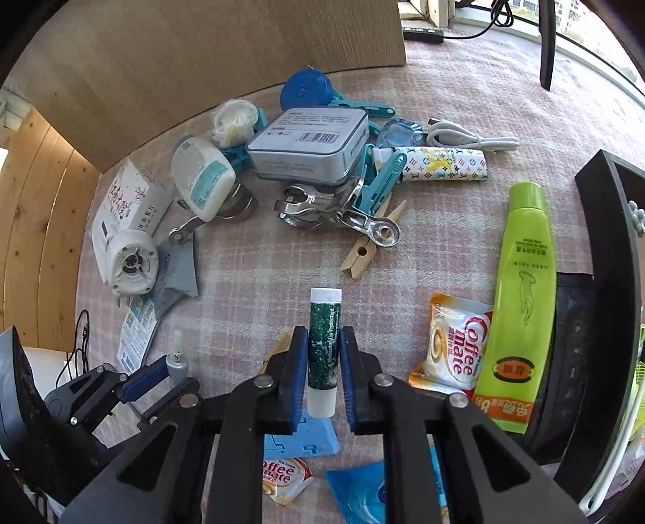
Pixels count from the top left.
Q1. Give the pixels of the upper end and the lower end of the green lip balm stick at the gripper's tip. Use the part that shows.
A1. (x=325, y=288) and (x=320, y=418)

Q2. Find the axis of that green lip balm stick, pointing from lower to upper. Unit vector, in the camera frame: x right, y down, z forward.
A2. (0.03, -1.00, 0.06)

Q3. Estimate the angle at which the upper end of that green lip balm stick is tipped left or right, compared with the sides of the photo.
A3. 2 degrees right

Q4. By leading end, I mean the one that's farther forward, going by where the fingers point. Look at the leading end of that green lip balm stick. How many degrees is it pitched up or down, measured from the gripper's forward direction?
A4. 73 degrees up

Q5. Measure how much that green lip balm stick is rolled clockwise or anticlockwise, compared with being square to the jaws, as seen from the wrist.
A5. 2 degrees clockwise

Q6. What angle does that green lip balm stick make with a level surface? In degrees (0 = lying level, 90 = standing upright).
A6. 7 degrees

